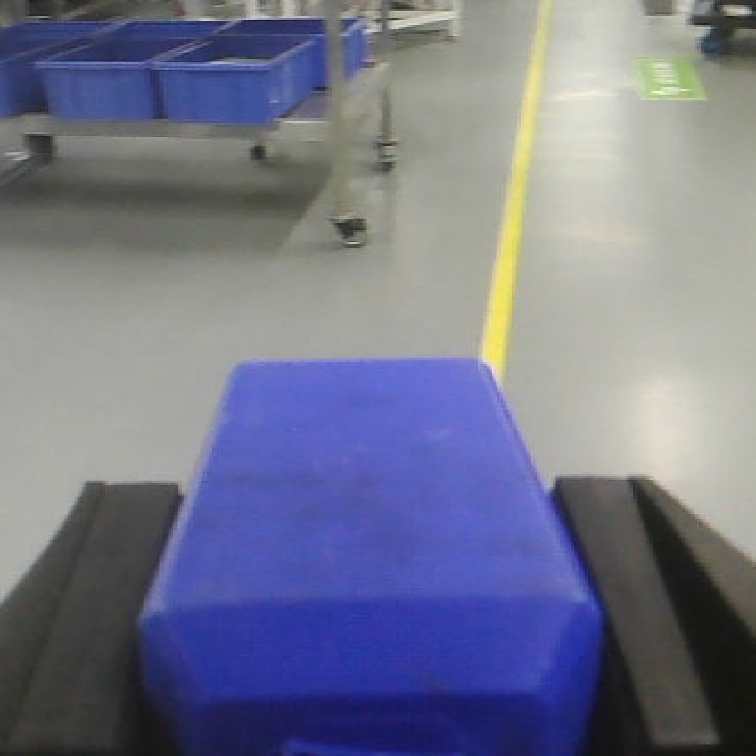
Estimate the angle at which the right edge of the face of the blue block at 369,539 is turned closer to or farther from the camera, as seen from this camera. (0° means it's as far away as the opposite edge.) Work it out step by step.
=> Normal (right, down, forward): x=-0.03, y=-0.88, z=-0.48
Result: 3° closer.
